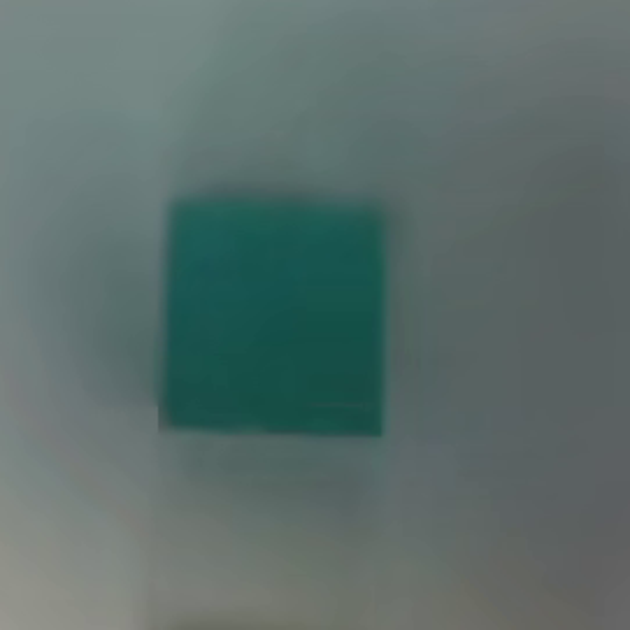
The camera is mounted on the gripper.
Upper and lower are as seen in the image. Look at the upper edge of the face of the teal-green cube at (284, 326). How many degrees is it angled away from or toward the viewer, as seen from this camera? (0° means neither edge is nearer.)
0°.

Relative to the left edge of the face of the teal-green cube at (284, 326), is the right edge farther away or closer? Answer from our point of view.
Farther away.

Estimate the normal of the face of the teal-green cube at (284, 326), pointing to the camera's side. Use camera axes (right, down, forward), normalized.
x=0.16, y=0.00, z=-0.99

